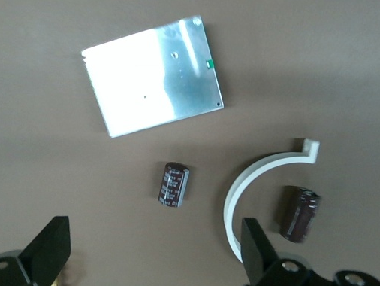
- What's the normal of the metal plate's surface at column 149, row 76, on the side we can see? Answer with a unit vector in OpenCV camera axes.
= x=0.00, y=0.27, z=-0.96
